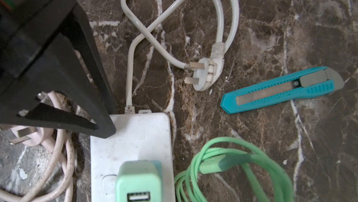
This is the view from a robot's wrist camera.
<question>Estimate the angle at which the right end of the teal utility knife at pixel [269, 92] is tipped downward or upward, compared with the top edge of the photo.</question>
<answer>16° upward</answer>
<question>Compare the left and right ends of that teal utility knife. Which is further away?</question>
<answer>the right end</answer>
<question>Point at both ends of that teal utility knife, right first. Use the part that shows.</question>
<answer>[341, 72] and [221, 106]</answer>
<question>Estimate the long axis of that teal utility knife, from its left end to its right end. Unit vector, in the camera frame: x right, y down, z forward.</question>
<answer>(0.92, -0.22, 0.33)</answer>
